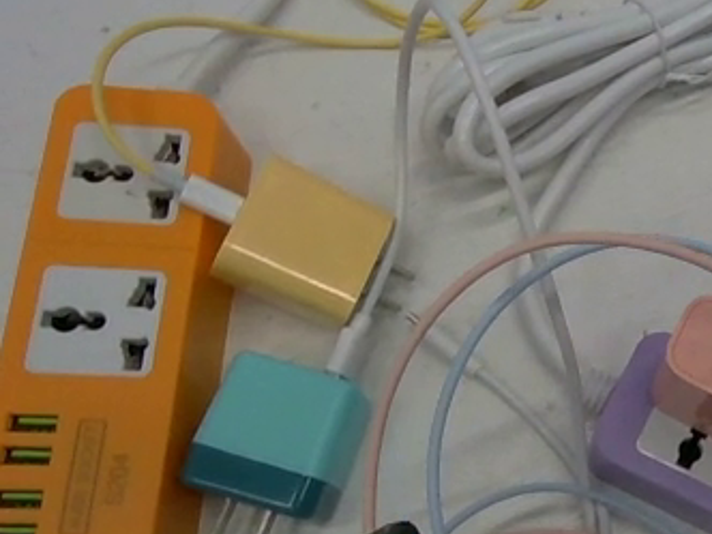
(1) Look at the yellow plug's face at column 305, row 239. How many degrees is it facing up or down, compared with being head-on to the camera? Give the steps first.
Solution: Normal (right, down, forward): x=0.17, y=-0.26, z=-0.95
Result: 17° up.
